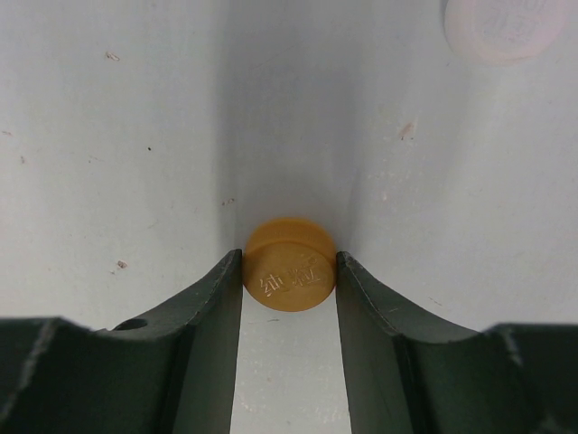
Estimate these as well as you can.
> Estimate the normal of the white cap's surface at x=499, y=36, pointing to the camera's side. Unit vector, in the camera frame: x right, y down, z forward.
x=-0.05, y=0.43, z=-0.90
